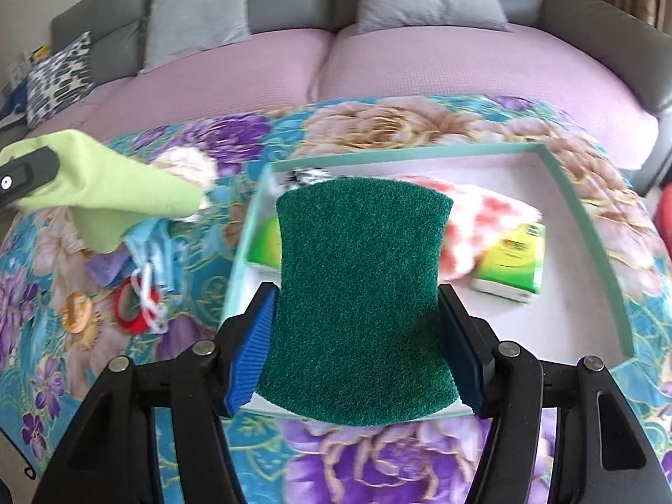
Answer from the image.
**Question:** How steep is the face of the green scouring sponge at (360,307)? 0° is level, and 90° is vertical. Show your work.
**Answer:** Normal (right, down, forward): [-0.12, -0.32, -0.94]
Up: [-0.15, -0.55, -0.83]
Result: 15 degrees

